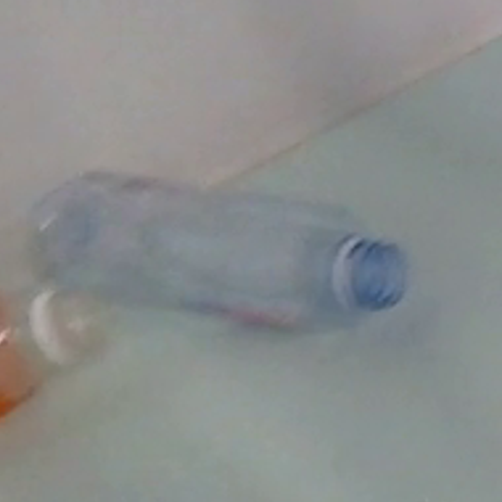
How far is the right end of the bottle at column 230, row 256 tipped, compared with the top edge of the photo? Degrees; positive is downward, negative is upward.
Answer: 9
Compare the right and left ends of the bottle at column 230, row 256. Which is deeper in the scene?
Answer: left
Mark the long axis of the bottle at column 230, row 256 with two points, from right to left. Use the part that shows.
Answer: column 405, row 285 and column 31, row 222
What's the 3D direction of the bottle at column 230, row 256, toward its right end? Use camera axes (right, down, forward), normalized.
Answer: [0.77, 0.12, -0.63]
